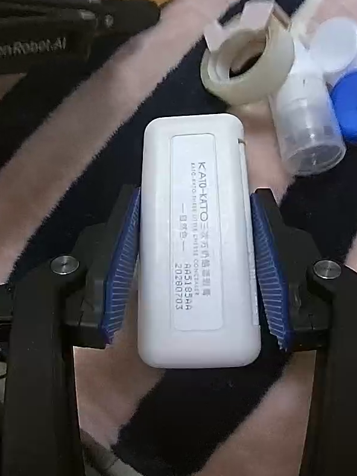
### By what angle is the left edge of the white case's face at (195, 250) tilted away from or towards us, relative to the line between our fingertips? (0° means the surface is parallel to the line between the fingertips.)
away by 7°

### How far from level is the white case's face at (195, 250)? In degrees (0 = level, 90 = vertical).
2°

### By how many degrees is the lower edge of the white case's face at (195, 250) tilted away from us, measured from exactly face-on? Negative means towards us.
-12

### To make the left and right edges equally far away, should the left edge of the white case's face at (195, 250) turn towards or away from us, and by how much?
turn it towards us by 6°

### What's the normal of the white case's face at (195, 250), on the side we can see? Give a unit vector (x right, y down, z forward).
x=-0.15, y=-0.24, z=-0.96

